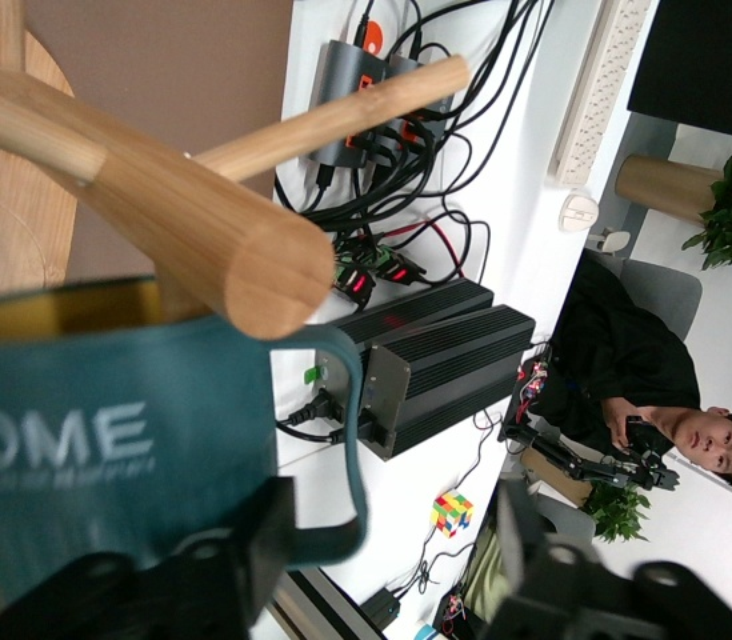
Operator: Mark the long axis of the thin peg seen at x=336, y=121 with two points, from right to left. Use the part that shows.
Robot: x=470, y=69 and x=201, y=175
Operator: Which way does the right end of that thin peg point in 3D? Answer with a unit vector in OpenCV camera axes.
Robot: [0.92, -0.40, -0.03]
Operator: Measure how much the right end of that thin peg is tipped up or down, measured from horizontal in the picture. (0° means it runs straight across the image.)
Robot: Up by 22 deg.
